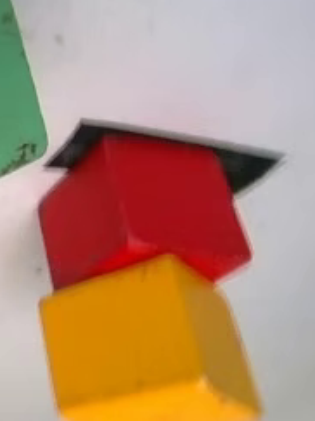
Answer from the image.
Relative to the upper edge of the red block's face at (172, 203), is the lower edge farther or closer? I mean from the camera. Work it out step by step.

Normal (right, down, forward): (0.56, -0.53, -0.63)
Result: Closer

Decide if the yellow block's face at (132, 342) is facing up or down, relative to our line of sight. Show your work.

Normal (right, down, forward): (-0.45, -0.34, -0.82)
Result: Up

